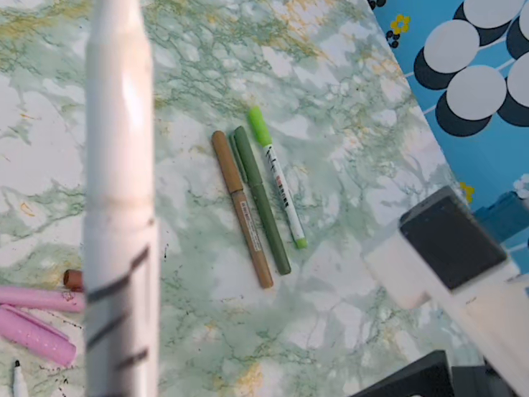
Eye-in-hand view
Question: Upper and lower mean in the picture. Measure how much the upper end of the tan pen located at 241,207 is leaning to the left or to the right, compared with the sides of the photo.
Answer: 18 degrees to the left

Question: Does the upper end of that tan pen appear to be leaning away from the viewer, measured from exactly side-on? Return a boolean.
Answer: true

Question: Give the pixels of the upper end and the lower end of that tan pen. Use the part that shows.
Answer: 216,131 and 268,288

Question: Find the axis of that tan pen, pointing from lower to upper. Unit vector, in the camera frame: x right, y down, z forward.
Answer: (-0.32, -0.93, 0.19)

